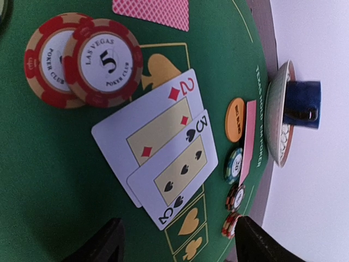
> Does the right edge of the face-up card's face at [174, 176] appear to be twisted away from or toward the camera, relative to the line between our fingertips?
away
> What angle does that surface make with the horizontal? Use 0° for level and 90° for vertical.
0 deg
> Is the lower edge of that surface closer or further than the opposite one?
further
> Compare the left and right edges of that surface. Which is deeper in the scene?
right
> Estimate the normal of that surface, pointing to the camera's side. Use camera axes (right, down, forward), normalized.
(0.72, 0.14, -0.68)
